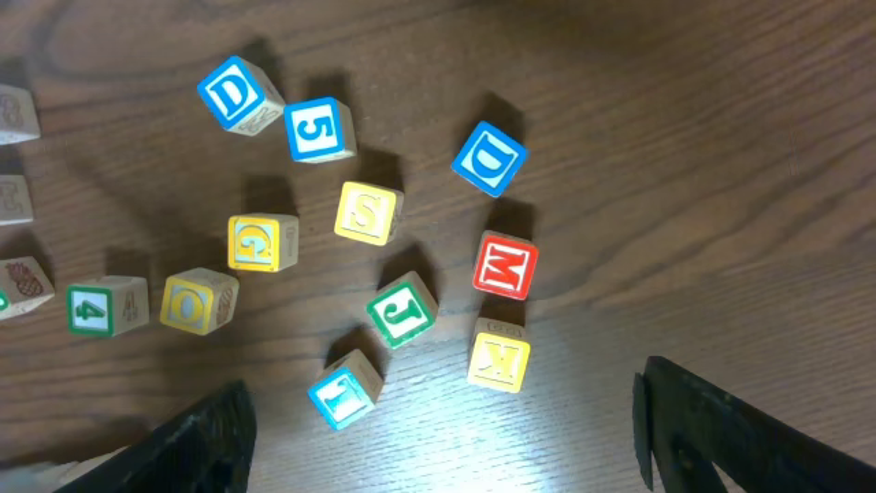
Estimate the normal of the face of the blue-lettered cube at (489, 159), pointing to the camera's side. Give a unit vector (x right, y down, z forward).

x=-0.08, y=0.12, z=-0.99

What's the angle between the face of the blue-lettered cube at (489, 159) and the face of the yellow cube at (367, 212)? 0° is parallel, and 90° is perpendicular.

1°.

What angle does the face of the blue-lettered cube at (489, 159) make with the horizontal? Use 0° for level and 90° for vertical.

1°.

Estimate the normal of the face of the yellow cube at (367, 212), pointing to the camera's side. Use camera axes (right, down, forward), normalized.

x=-0.08, y=0.14, z=-0.99

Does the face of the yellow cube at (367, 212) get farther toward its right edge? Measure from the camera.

No.

